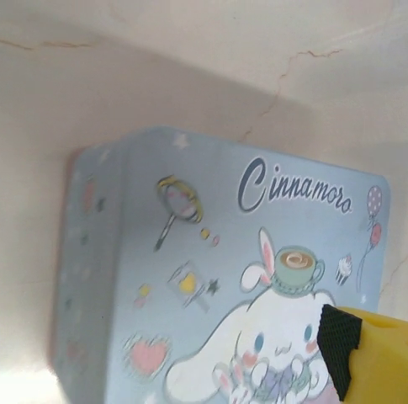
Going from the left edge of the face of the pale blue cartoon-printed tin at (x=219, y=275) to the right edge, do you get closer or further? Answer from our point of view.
further
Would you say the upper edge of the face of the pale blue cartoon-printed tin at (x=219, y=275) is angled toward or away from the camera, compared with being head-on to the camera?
toward
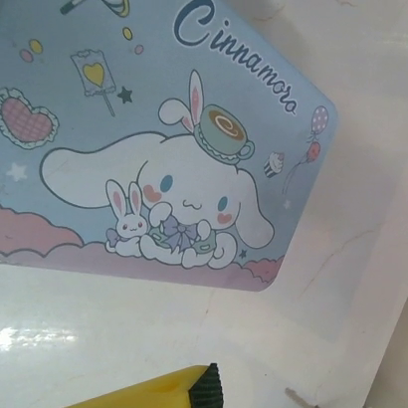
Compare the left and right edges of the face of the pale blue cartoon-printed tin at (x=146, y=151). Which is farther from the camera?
right
